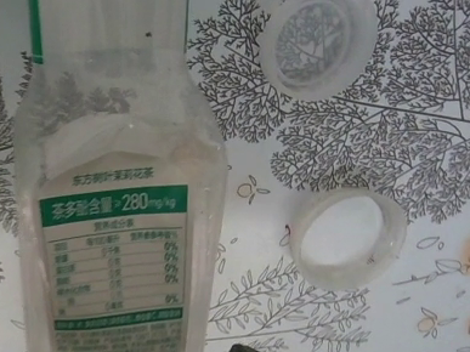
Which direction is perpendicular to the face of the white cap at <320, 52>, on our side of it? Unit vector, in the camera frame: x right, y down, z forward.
(0.31, 0.28, -0.91)

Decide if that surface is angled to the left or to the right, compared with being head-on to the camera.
right

